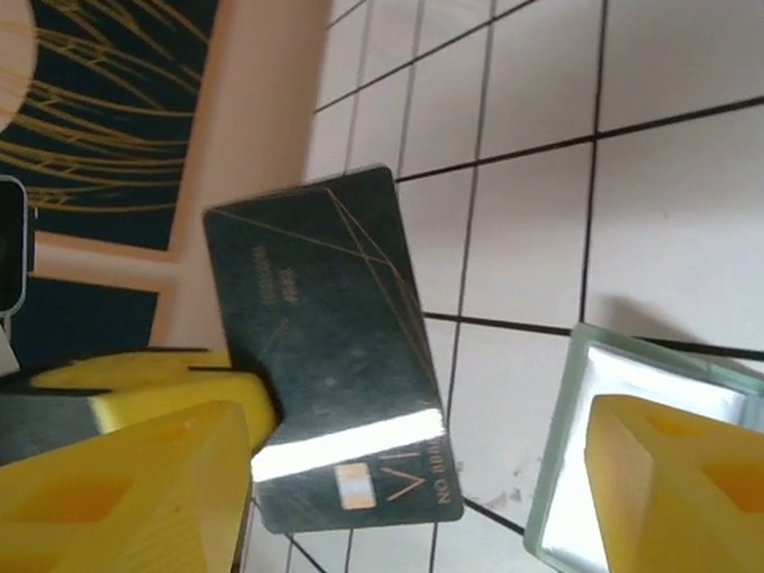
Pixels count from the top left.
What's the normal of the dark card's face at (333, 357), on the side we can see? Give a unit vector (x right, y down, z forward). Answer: [-0.30, 0.16, -0.94]
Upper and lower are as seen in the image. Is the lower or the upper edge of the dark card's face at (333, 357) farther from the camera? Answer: lower
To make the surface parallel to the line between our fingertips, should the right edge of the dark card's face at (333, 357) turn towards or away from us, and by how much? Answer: turn it away from us by 15 degrees
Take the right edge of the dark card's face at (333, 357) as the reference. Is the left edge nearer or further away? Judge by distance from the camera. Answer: further away
